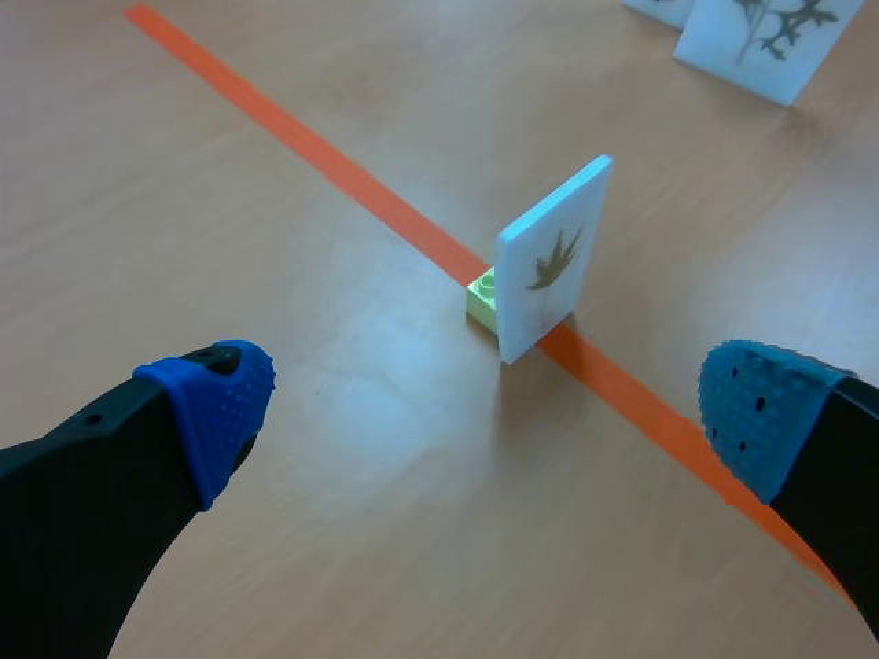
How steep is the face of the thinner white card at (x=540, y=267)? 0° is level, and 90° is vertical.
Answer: 83 degrees
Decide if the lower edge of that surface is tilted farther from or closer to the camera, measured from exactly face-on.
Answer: Farther
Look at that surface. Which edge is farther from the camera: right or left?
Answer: Right
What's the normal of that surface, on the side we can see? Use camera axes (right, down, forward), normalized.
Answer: x=0.66, y=0.58, z=-0.47
